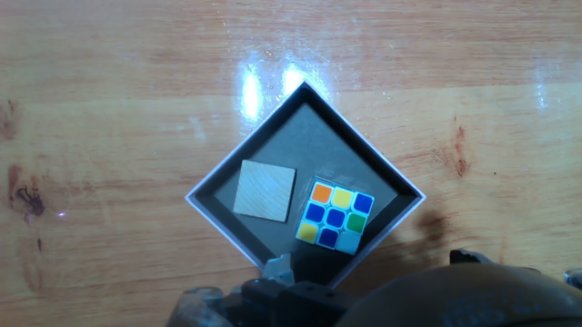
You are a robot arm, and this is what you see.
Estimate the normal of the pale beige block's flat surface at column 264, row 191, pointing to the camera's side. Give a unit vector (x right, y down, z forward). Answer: [-0.01, 0.02, -1.00]
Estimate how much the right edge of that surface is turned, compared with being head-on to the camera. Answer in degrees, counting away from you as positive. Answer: -4
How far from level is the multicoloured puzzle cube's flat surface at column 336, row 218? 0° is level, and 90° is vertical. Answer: 1°.
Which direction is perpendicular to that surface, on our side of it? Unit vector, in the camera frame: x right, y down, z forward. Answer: [-0.03, 0.02, -1.00]
